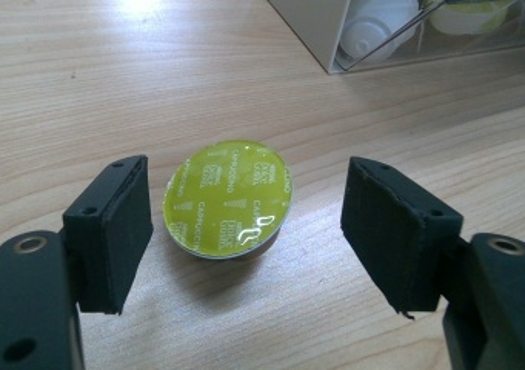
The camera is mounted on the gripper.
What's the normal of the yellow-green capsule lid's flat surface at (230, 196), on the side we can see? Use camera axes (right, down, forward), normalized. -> x=-0.02, y=-0.53, z=-0.85
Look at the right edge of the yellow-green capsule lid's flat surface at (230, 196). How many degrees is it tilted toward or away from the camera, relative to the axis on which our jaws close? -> Toward by 6 deg.
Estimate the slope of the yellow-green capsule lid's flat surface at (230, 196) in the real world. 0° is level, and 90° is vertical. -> 14 deg.
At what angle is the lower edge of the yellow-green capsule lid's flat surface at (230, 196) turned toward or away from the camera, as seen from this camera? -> Toward by 31 deg.
